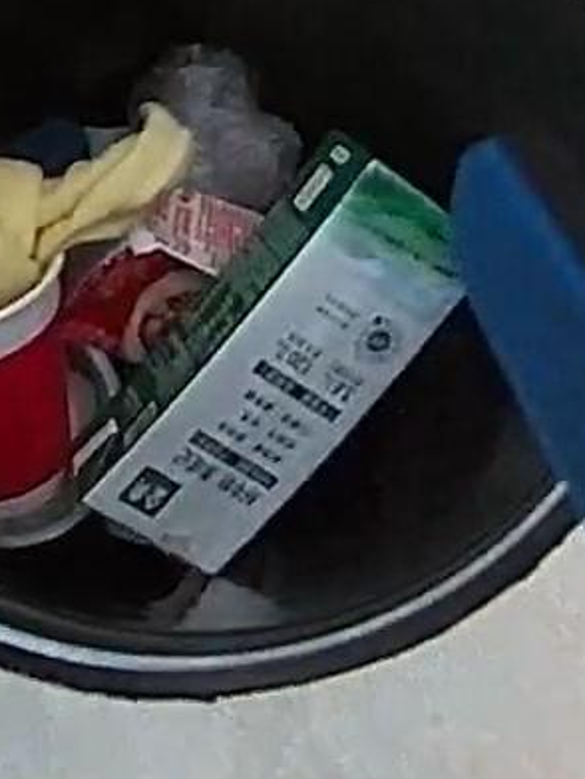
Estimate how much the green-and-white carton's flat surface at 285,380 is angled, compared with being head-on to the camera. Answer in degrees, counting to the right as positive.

18

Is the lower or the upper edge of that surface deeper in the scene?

The lower edge

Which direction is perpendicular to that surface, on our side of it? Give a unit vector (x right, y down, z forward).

x=0.27, y=0.46, z=-0.85

